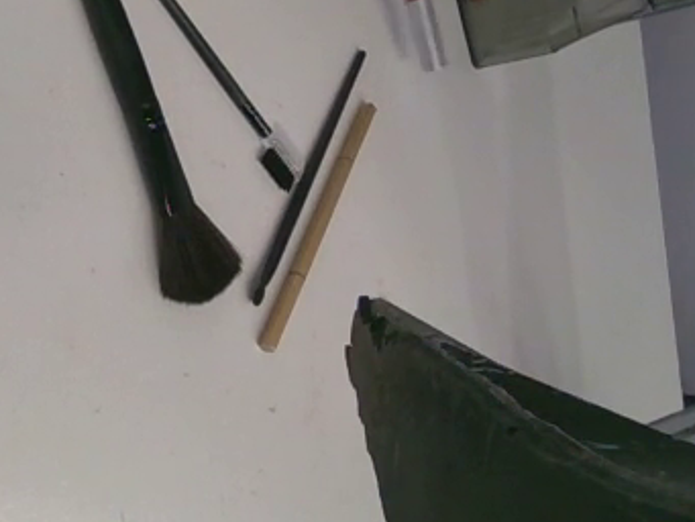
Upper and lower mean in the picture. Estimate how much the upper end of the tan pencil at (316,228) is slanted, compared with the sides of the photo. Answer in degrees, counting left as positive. -23
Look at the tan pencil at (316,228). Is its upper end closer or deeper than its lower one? deeper
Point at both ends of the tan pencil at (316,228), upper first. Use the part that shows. (369,103) and (264,350)
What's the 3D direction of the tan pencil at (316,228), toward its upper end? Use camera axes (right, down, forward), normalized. x=0.31, y=-0.80, z=0.52
